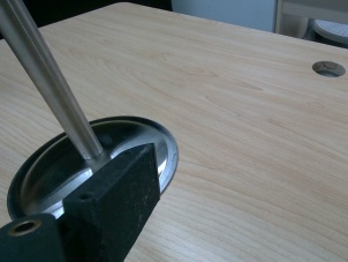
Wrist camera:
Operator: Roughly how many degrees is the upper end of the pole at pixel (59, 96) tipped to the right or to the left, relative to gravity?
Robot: right by 1 deg
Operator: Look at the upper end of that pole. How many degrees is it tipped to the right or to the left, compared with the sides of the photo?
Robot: left by 30 deg
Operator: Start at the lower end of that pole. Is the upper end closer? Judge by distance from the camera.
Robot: yes
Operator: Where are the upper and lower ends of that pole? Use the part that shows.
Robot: (2, 0) and (100, 169)
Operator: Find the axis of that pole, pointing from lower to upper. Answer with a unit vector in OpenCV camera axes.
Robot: (-0.16, -0.75, -0.64)
